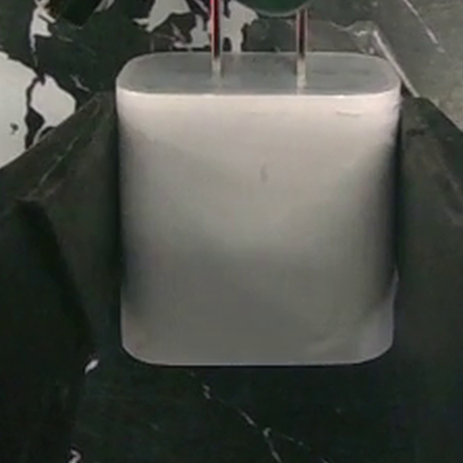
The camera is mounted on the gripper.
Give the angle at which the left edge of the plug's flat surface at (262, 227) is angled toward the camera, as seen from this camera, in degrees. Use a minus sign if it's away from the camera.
-4

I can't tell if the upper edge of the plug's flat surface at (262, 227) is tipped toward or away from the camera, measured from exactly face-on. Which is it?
Toward.

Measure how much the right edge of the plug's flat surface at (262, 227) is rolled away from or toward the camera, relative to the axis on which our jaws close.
Toward by 2 degrees.

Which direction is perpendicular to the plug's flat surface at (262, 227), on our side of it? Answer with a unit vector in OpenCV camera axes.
(-0.10, 0.43, -0.90)

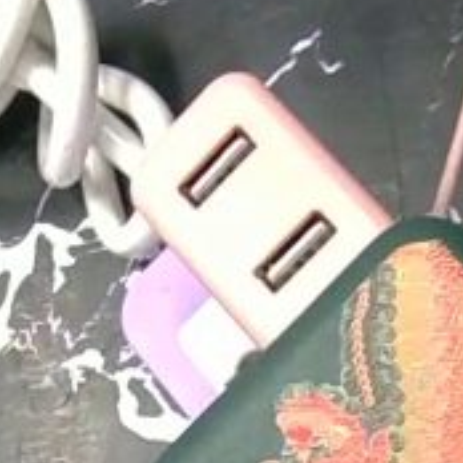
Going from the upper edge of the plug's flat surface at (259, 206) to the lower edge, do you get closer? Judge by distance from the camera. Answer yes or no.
Yes.

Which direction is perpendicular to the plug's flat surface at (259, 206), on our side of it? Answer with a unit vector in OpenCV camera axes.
(-0.34, -0.30, -0.89)

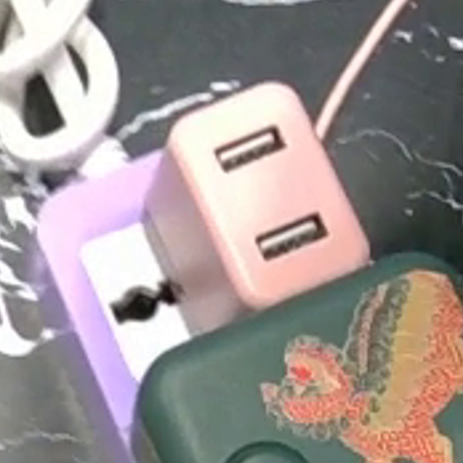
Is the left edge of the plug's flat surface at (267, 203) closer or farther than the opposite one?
Closer.

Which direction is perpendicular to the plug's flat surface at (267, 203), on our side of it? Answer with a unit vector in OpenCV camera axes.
(0.18, -0.34, -0.92)

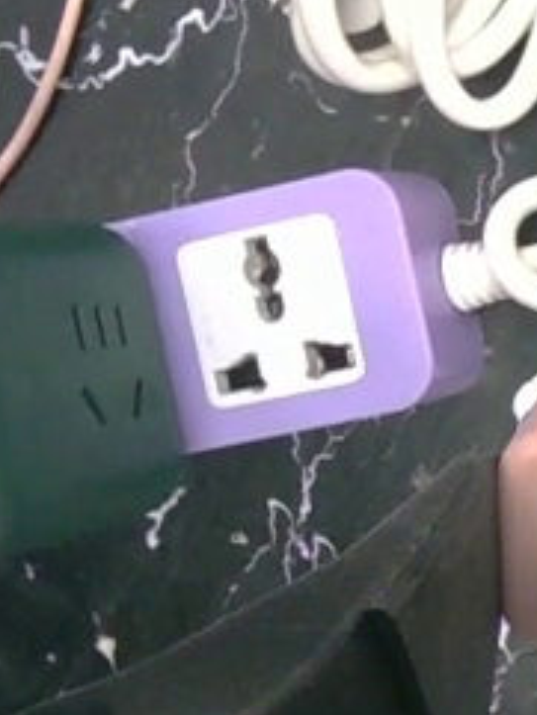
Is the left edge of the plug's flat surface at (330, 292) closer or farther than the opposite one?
Farther.

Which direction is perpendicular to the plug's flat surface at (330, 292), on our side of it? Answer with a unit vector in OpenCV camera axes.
(-0.44, 0.09, -0.89)

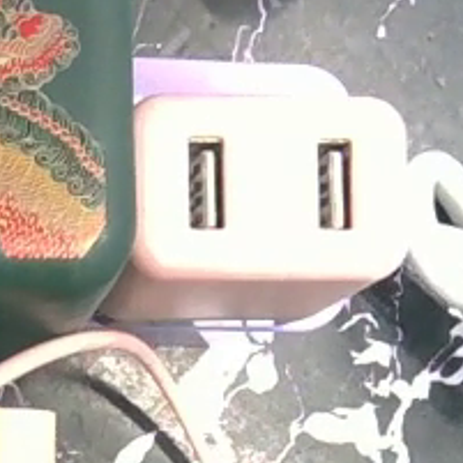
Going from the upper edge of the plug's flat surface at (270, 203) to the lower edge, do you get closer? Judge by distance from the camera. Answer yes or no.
Yes.

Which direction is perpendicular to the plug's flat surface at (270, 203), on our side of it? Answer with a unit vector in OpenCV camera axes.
(0.31, -0.22, -0.92)

